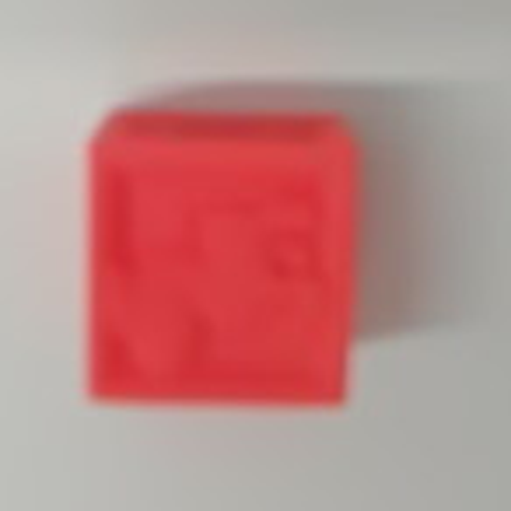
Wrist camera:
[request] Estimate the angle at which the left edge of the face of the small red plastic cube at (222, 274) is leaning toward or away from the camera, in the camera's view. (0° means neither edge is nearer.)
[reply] 0°.
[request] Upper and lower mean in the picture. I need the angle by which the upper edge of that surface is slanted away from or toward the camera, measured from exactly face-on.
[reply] Toward by 7°.
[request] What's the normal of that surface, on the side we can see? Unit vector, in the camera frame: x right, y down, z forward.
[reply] x=0.01, y=0.12, z=-0.99
